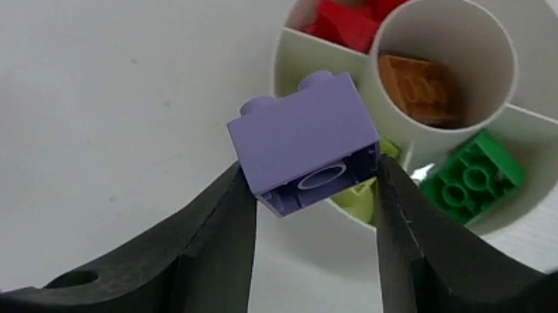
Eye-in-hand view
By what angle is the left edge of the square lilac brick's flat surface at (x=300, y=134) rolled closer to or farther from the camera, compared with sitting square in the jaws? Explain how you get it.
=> Normal (right, down, forward): [-0.20, -0.26, -0.95]
Line between the fingertips: [0.99, -0.01, -0.11]
Result: 5° farther
